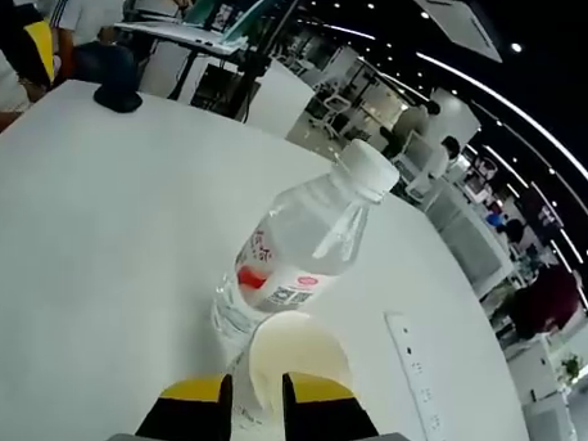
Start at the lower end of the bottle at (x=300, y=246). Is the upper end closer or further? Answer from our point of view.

Closer

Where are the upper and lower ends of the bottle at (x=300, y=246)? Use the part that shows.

(x=382, y=155) and (x=214, y=334)

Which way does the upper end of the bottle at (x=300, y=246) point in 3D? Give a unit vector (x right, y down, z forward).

x=0.62, y=-0.71, z=-0.33

